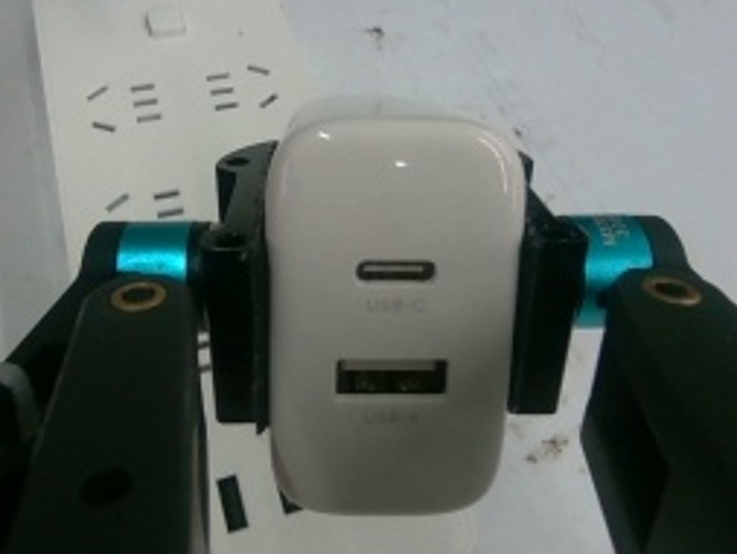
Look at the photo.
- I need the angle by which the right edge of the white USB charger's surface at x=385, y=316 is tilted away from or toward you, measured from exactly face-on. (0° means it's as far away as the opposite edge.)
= away from me by 6 degrees
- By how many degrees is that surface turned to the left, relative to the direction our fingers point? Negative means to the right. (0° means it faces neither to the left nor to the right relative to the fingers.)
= 1
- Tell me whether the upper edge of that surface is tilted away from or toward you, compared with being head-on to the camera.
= toward me
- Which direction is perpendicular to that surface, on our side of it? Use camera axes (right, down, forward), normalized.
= (0.07, 0.26, -0.96)
